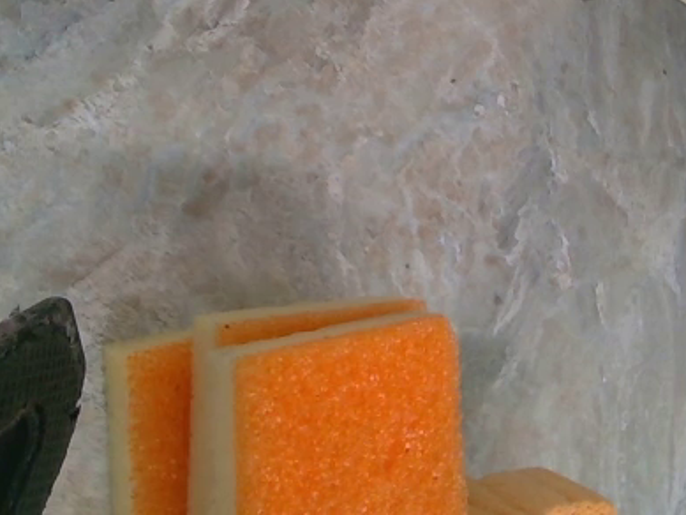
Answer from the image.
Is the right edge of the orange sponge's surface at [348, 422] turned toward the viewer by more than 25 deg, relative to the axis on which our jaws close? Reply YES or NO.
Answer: NO
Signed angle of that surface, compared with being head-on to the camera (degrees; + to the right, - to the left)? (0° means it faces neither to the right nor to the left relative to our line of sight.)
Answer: 38
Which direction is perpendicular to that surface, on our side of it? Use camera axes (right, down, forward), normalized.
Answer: (0.59, 0.02, -0.81)
